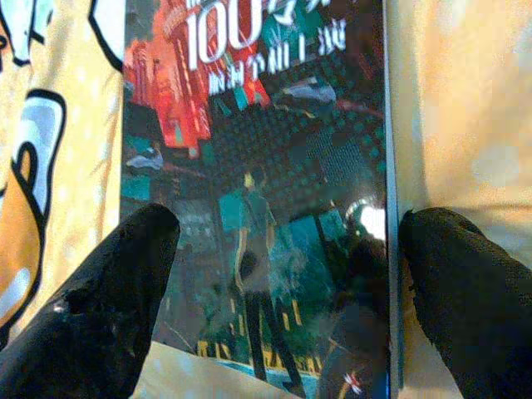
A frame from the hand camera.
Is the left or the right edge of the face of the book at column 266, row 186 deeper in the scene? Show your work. Normal (right, down, forward): (-0.62, 0.00, -0.78)
Result: left
